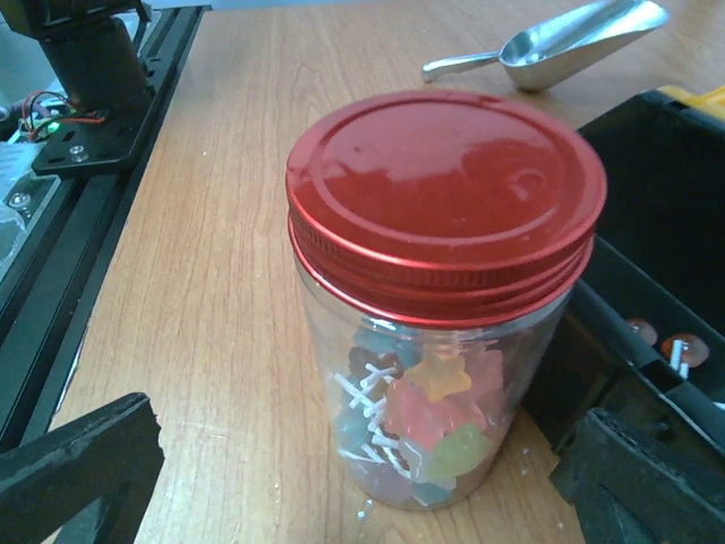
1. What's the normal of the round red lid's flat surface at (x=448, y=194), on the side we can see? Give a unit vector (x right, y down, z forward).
[-0.04, -0.68, -0.74]
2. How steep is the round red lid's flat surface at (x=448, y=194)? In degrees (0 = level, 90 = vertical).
1 degree
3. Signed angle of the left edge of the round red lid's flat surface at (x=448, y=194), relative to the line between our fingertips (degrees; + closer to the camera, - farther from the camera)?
-2
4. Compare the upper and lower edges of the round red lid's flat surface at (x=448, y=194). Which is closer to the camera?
Lower
